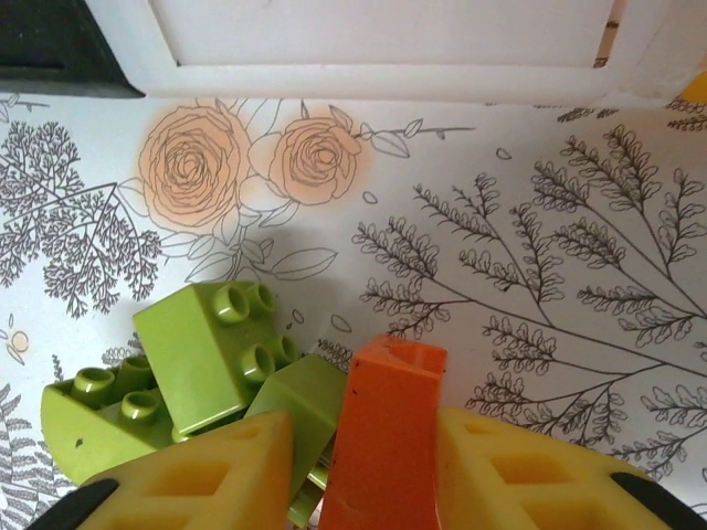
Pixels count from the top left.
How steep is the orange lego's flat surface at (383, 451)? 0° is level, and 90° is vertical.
4 degrees
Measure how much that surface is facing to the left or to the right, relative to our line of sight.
8 degrees left
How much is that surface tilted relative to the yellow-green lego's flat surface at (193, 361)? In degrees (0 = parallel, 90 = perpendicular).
4 degrees
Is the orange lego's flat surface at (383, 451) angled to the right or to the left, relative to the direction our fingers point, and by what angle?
12 degrees left
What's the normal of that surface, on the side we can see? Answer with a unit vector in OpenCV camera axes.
[-0.19, -0.05, -0.98]
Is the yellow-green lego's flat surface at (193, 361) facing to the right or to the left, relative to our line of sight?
Left
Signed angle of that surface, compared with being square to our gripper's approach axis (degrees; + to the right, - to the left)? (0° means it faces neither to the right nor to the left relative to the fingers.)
-16
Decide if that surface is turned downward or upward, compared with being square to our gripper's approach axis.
Up
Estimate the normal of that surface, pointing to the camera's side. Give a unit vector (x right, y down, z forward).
[-0.25, -0.02, -0.97]
